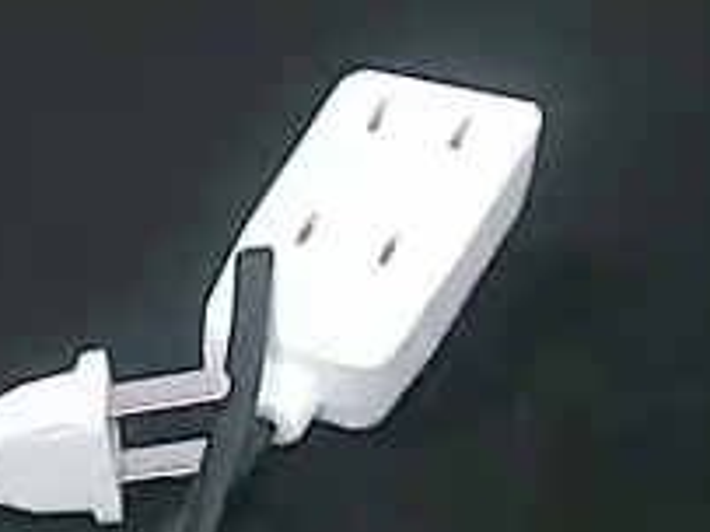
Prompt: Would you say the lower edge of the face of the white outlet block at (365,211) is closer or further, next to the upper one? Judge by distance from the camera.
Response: Closer.

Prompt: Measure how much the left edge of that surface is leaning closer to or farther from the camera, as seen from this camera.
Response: 3° closer to the camera.

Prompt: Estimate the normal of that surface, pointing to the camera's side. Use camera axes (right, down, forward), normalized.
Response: x=0.04, y=-0.59, z=-0.80

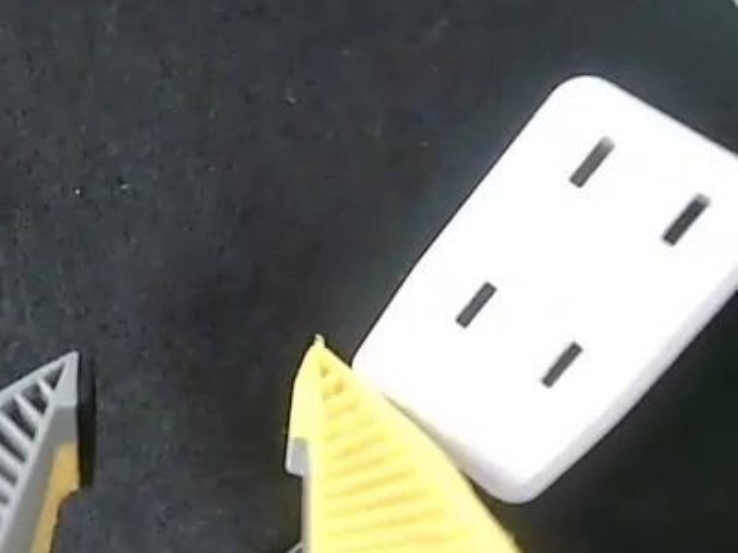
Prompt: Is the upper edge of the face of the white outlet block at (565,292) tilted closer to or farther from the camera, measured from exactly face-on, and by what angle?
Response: 5° farther from the camera.

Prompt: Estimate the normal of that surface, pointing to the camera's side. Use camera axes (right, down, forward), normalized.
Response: x=-0.23, y=-0.10, z=-0.97

